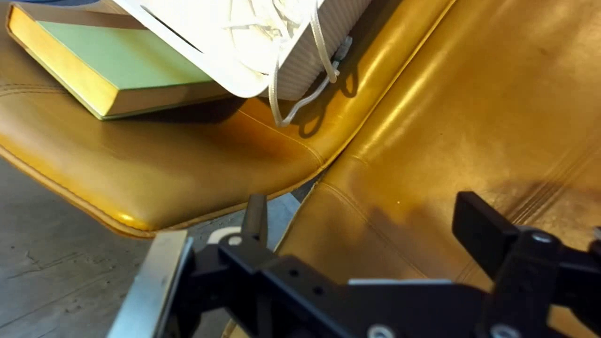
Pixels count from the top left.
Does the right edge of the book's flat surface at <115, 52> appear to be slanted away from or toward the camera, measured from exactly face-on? away from the camera
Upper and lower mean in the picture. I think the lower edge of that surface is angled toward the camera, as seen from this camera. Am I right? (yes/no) yes
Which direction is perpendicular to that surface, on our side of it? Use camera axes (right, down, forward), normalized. [0.46, -0.74, -0.49]
